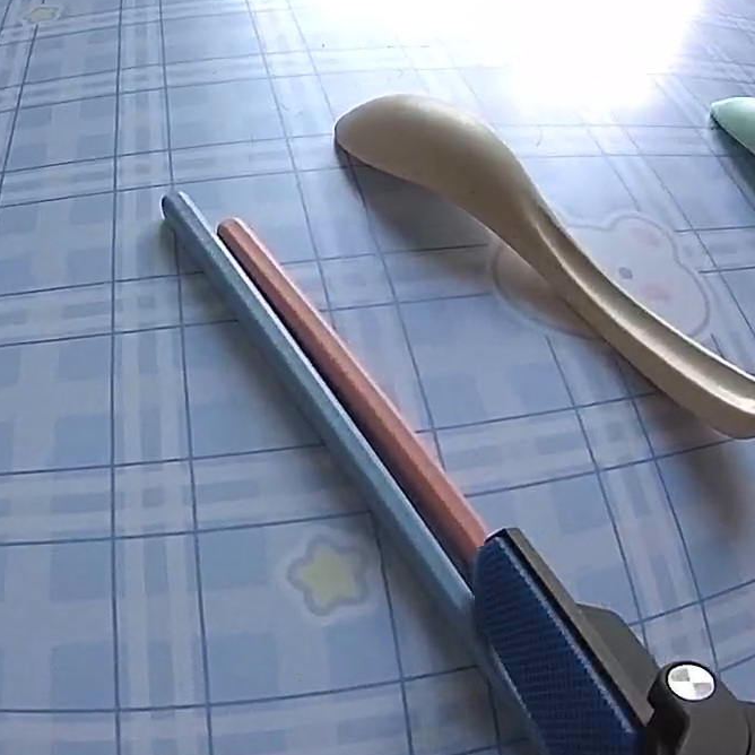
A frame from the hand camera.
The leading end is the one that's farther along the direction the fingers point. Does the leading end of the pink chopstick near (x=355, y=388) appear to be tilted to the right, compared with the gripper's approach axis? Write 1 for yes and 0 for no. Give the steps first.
Ends: upper (x=222, y=218); lower (x=481, y=560)
Axis, lower to upper (right, down, forward): x=-0.58, y=-0.72, z=0.38
Fingers: x=-0.27, y=-0.32, z=0.91
Result: 0
